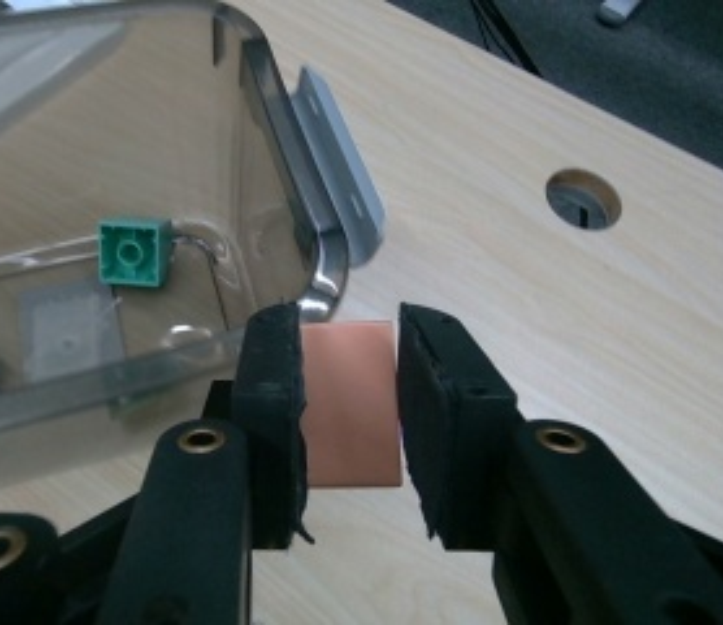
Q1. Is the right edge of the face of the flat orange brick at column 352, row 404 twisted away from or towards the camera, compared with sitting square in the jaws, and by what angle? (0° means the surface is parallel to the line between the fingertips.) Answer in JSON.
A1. {"direction": "towards", "degrees": 4}

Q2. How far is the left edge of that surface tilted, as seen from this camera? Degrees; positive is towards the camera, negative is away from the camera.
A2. 2

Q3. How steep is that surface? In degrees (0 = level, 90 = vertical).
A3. 14 degrees

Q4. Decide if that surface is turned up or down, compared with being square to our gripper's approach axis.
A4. up

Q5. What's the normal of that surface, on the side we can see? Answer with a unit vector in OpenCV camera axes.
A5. [0.04, -0.24, -0.97]

